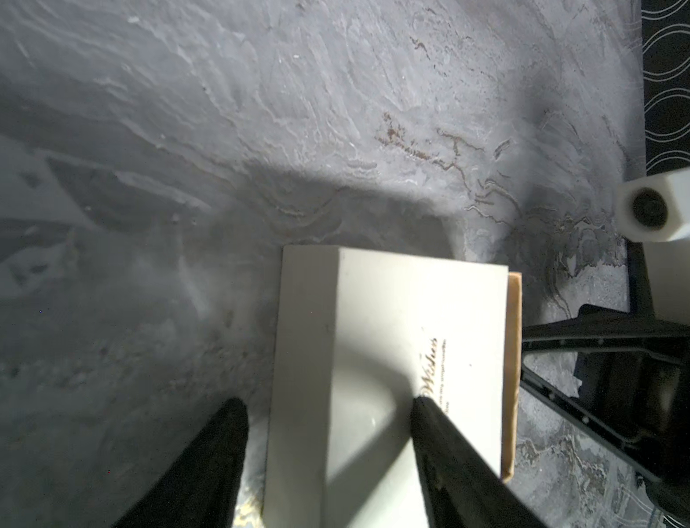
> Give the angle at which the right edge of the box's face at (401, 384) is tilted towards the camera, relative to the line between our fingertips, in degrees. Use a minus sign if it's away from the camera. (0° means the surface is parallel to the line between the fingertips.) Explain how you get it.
Normal (right, down, forward): x=0.59, y=0.02, z=-0.81
Line between the fingertips: x=1.00, y=-0.01, z=0.05
Result: -33
